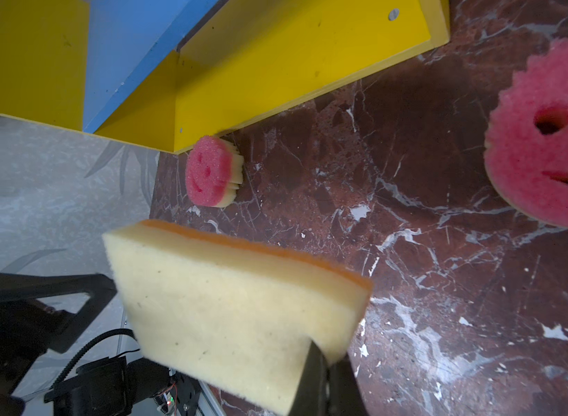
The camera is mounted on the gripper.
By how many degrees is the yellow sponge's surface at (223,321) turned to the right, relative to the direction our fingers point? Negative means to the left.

-19

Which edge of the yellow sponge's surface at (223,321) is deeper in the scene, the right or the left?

The left edge

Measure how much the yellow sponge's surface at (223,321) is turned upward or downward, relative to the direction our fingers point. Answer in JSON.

{"direction": "up", "degrees": 8}

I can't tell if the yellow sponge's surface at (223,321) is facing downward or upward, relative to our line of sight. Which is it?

Down

